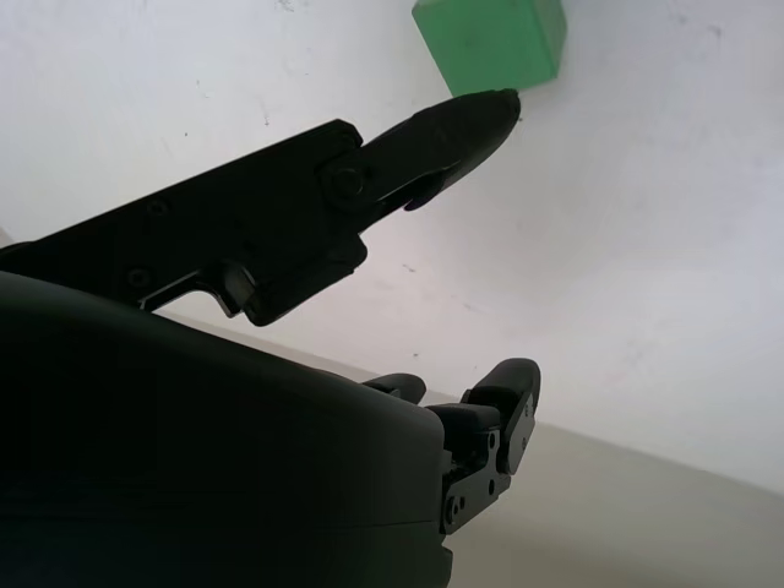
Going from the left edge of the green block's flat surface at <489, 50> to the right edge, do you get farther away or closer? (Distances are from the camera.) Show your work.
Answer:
Normal (right, down, forward): [-0.30, 0.81, -0.51]
Result: closer
